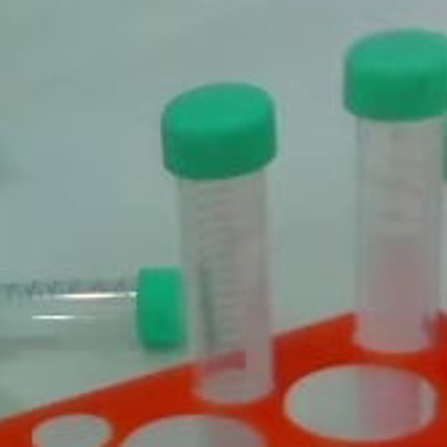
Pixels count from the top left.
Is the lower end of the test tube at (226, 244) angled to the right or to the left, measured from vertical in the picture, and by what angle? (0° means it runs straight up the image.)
right by 3°
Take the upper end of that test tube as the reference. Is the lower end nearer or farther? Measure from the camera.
farther
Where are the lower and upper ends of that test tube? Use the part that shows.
(235, 403) and (217, 84)
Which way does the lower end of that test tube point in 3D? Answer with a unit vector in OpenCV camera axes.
(0.05, 0.79, 0.61)
